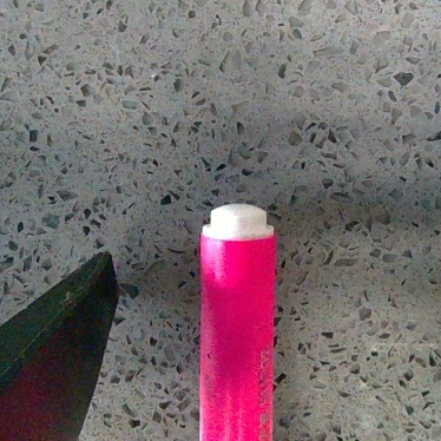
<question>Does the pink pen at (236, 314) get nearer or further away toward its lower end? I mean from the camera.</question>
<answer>Further away</answer>
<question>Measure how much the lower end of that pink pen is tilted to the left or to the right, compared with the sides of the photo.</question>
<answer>Left by 2°</answer>
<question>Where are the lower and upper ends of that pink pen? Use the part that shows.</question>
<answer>(232, 440) and (240, 204)</answer>
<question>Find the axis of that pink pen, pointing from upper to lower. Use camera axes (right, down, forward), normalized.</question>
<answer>x=-0.03, y=0.99, z=0.14</answer>
